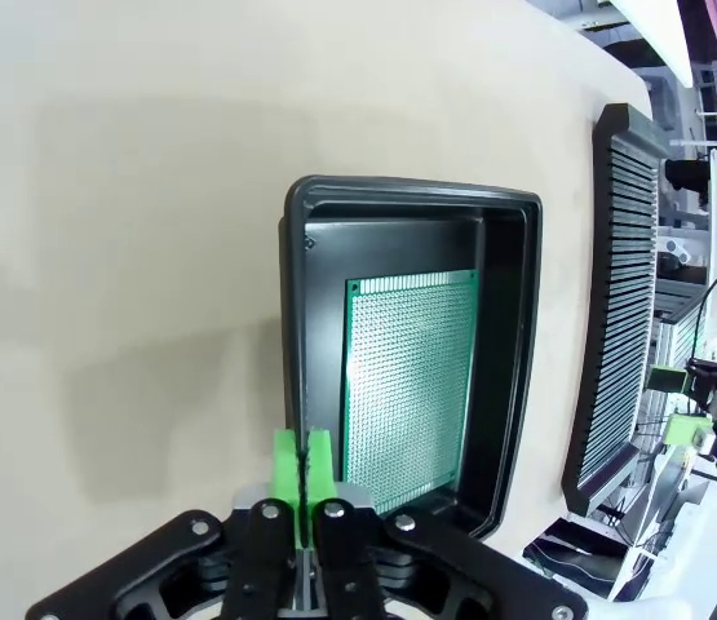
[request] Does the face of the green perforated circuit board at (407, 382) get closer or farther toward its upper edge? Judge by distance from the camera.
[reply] closer
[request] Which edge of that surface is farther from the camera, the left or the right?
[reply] right
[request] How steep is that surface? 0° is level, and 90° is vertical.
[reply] 5 degrees
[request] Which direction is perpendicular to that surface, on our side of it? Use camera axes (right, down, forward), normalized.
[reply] x=0.55, y=0.21, z=-0.81
